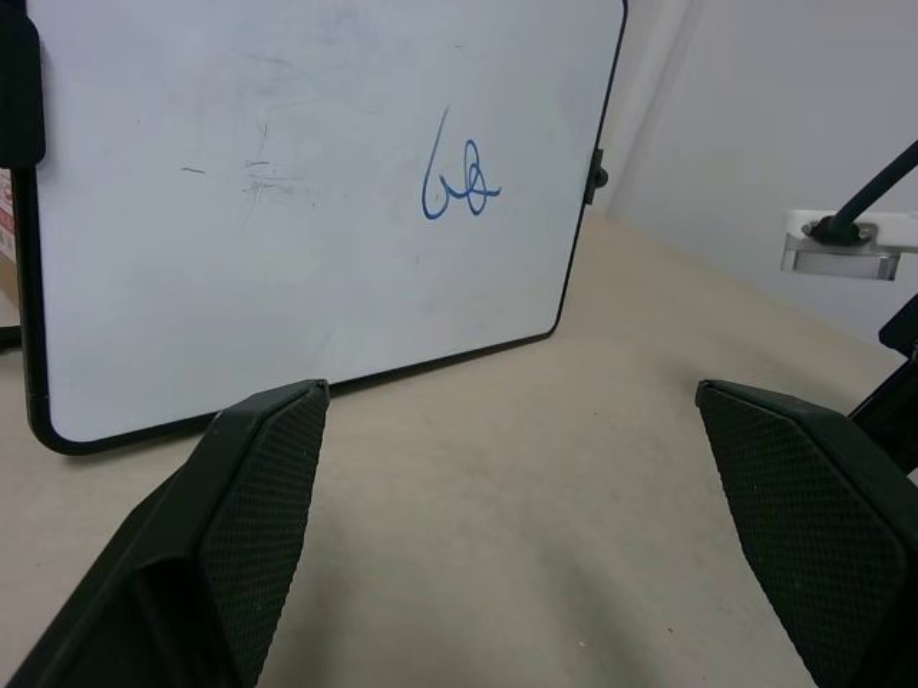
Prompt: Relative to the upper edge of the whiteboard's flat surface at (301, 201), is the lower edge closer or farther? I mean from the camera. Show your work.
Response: Normal (right, down, forward): x=0.75, y=0.33, z=-0.58
Result: farther

